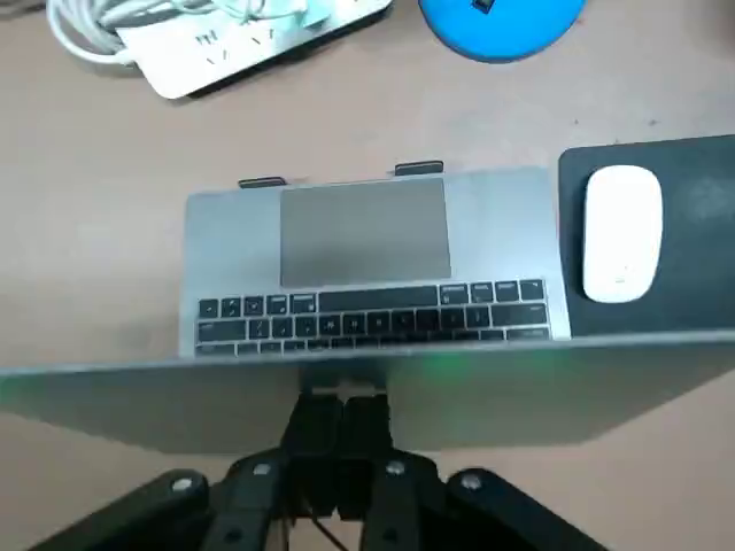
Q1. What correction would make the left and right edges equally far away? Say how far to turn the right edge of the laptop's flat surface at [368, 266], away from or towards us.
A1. turn it away from us by 7°

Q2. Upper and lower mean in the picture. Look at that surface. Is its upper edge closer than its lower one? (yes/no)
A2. no

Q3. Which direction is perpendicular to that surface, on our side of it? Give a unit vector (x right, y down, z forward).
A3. x=-0.11, y=-0.16, z=-0.98

